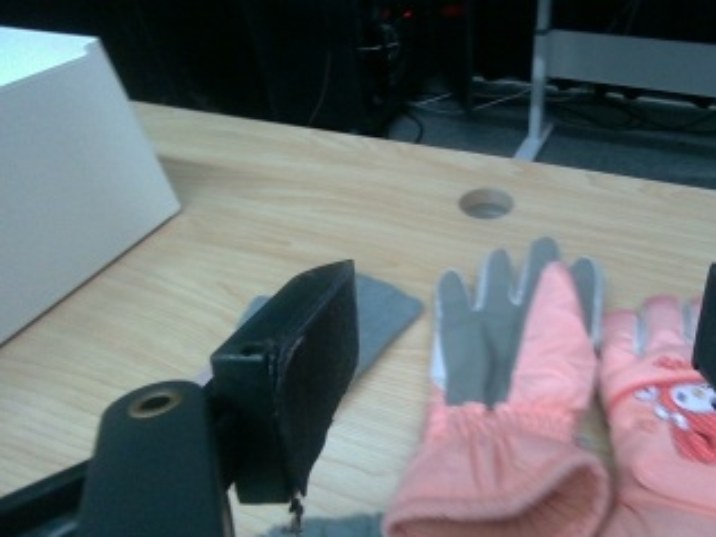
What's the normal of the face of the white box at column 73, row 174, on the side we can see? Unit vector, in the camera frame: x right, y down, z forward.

(0.87, 0.22, -0.45)

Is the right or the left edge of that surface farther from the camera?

Right

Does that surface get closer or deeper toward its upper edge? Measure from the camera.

Closer

